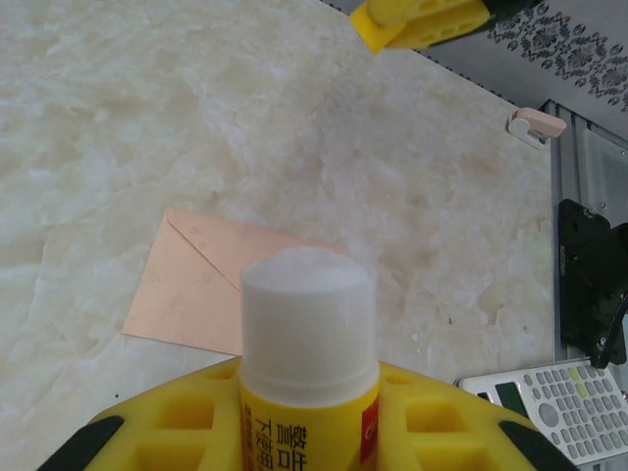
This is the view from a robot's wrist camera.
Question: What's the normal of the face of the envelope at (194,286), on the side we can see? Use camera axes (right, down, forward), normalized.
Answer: x=0.29, y=-0.47, z=-0.83

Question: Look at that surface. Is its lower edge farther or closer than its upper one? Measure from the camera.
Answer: Closer.

